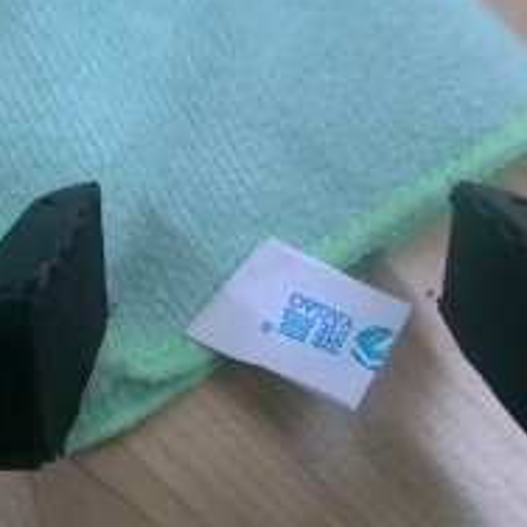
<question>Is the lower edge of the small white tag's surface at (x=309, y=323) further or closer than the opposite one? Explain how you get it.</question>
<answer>Normal (right, down, forward): (0.00, -0.28, -0.96)
Result: closer</answer>
